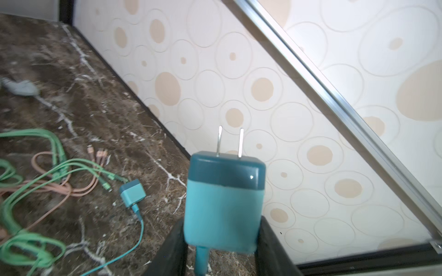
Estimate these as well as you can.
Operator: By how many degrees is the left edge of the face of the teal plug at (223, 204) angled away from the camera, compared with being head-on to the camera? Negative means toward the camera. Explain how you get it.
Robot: Normal (right, down, forward): [-0.04, 0.00, -1.00]
Result: 2
